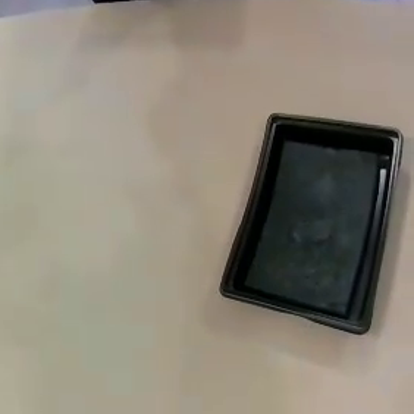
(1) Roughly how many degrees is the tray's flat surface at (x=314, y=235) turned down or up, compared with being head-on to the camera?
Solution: up by 26 degrees
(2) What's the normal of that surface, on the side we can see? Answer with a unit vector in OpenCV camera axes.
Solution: [-0.30, -0.48, -0.83]
